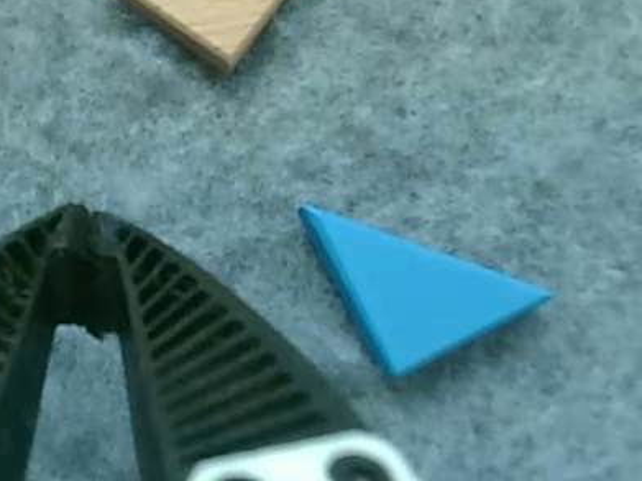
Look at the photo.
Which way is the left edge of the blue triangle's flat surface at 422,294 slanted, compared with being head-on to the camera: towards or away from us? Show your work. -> Normal (right, down, forward): [0.21, -0.11, -0.97]
Result: towards us
